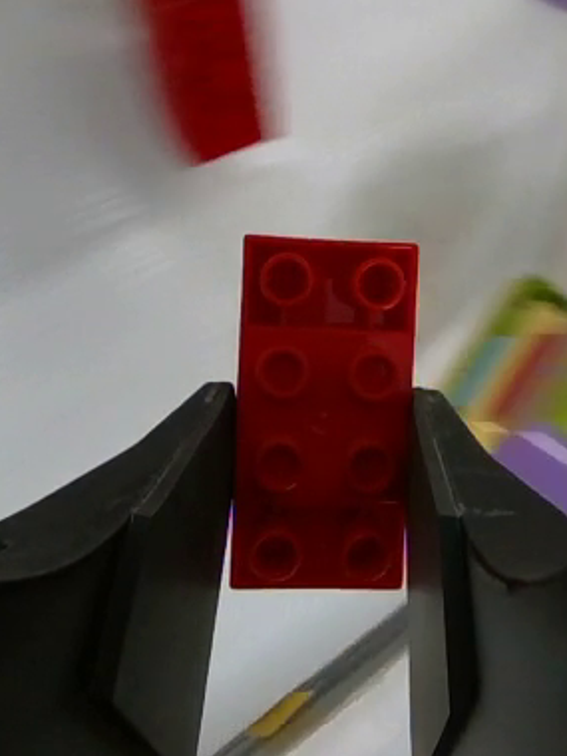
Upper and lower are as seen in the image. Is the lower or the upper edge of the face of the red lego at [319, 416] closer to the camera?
upper
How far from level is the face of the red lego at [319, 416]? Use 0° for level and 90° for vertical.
39 degrees
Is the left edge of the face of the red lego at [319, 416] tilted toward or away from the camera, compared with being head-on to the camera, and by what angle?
5 degrees toward
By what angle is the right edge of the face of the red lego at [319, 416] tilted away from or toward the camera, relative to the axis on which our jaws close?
7 degrees away
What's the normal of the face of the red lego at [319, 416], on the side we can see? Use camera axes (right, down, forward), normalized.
x=0.04, y=0.17, z=-0.98
